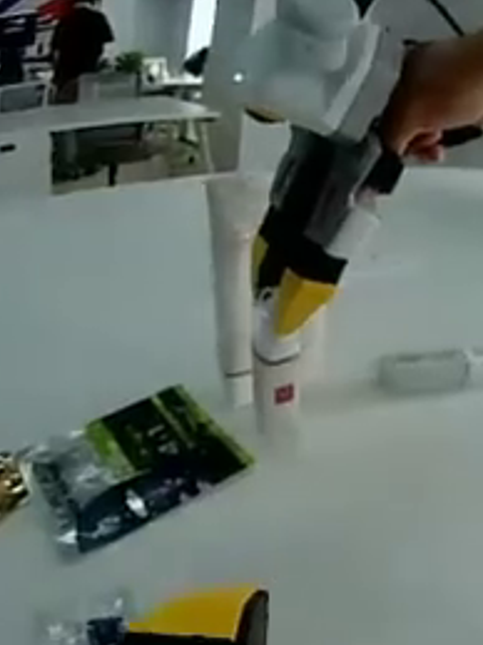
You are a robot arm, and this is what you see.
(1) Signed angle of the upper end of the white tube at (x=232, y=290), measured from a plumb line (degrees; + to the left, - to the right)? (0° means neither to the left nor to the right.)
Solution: 1
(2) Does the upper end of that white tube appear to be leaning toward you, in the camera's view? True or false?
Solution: true
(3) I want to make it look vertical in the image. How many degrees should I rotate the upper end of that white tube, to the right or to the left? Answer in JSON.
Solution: {"turn": "right", "degrees": 1}
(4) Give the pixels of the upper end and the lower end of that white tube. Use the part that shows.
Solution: (x=233, y=175) and (x=237, y=405)
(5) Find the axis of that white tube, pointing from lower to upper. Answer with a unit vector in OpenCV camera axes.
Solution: [-0.02, -0.89, -0.45]
